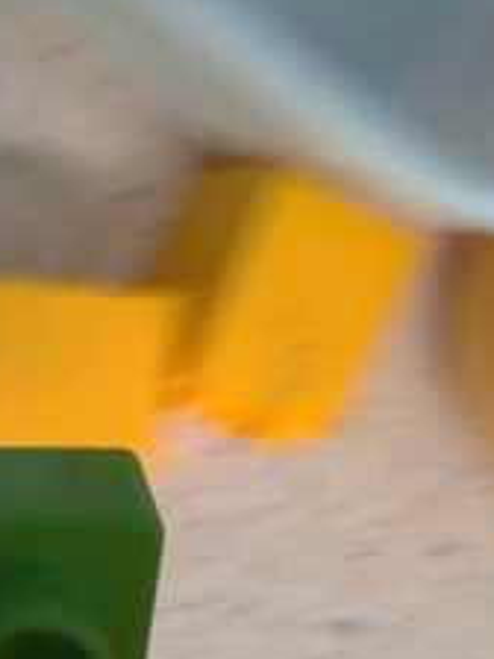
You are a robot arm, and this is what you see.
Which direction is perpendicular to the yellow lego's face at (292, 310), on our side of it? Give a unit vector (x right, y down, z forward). (0.52, 0.11, -0.85)
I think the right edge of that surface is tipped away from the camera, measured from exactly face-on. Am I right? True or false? True
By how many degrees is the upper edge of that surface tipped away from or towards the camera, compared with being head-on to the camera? 7 degrees towards
